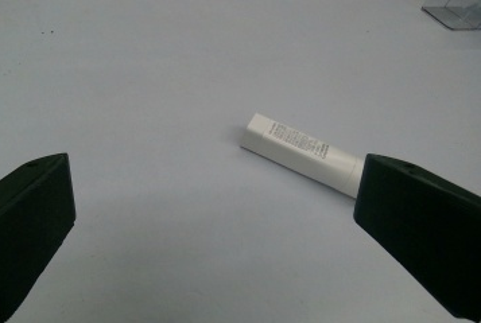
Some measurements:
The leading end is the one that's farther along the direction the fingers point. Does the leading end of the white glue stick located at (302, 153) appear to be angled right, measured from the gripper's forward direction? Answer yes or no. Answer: no
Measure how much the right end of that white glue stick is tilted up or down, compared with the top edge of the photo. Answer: down by 26°
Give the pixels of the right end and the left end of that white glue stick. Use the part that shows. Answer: (363, 183) and (247, 127)
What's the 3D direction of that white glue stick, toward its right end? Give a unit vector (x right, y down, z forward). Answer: (0.88, 0.46, -0.15)
